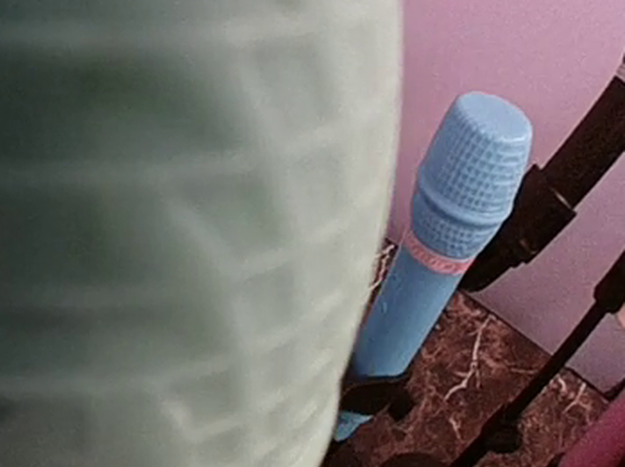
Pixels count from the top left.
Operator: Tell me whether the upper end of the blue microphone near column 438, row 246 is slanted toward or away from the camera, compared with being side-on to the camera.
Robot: toward the camera
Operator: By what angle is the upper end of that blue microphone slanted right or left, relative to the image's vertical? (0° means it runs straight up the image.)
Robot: 24° right
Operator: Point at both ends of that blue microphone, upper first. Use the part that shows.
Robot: column 496, row 97 and column 365, row 388
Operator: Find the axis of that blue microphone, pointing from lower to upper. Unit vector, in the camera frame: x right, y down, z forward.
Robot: (0.20, -0.71, -0.68)
